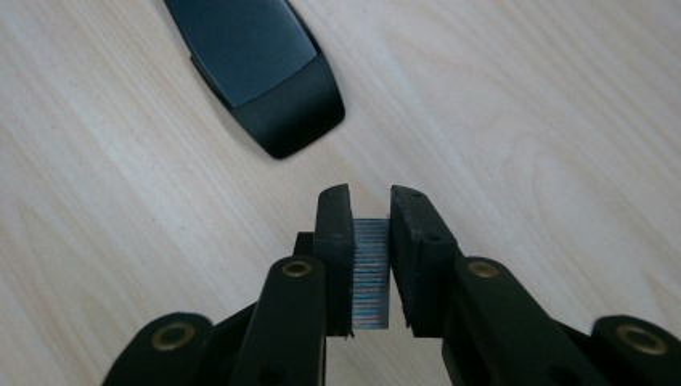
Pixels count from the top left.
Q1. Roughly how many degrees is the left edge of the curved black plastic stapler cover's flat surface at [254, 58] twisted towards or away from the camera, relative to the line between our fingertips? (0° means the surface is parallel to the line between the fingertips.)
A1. 2 degrees away

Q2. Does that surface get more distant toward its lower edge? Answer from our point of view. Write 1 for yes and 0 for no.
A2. 0

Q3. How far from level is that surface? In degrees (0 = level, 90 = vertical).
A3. 2 degrees

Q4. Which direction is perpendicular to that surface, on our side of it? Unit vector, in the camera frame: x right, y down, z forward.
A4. (-0.02, -0.09, -1.00)

